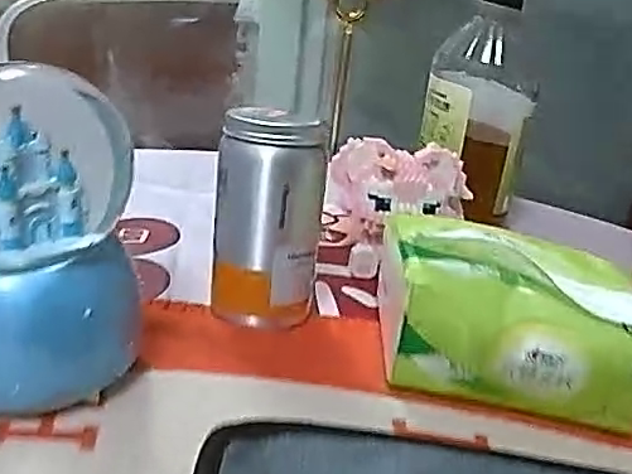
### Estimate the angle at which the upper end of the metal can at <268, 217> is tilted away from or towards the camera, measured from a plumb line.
8 degrees away from the camera

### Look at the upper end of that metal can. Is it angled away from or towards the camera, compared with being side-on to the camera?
Towards the camera

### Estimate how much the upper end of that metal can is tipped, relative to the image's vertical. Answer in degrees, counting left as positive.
-6

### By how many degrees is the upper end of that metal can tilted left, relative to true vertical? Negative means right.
-1

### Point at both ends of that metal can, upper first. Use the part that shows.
<279, 109> and <257, 326>

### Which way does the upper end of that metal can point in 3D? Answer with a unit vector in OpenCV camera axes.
(0.14, -0.95, -0.27)

